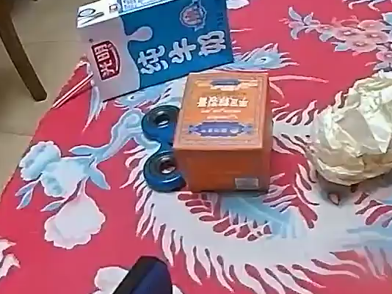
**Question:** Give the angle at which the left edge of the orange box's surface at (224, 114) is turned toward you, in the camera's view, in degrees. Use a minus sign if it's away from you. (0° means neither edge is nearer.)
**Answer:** -10

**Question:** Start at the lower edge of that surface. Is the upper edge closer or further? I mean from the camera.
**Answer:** further

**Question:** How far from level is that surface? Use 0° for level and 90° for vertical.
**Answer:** 16 deg

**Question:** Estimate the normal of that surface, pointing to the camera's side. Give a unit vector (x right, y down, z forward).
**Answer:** (-0.20, -0.49, -0.85)

